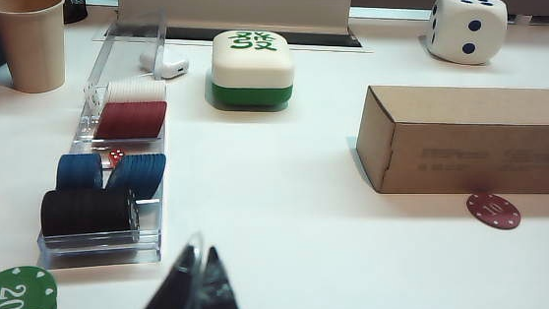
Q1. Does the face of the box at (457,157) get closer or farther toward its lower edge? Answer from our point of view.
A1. farther

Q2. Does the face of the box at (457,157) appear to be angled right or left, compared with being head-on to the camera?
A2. right

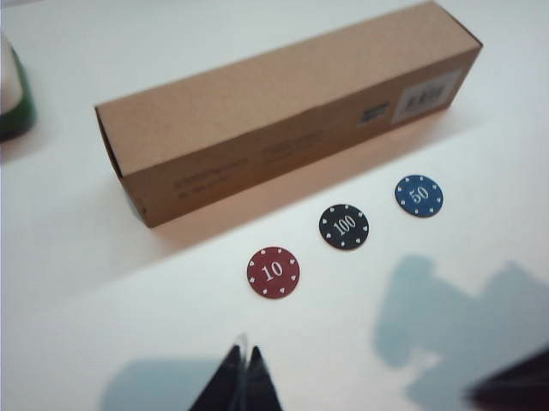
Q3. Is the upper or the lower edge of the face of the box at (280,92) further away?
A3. the upper edge

